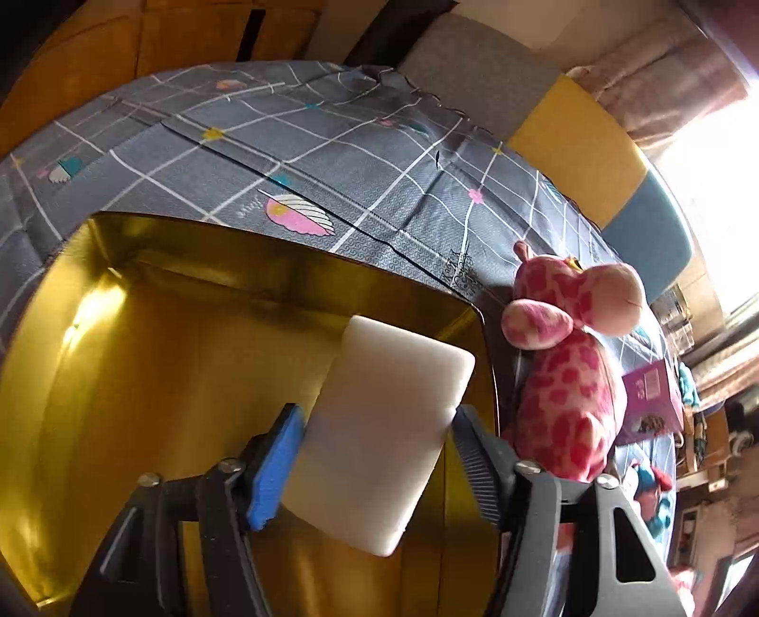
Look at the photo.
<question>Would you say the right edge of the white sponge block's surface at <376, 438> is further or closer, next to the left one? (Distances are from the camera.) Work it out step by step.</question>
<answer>Normal (right, down, forward): x=-0.14, y=-0.40, z=-0.91
Result: Closer.</answer>
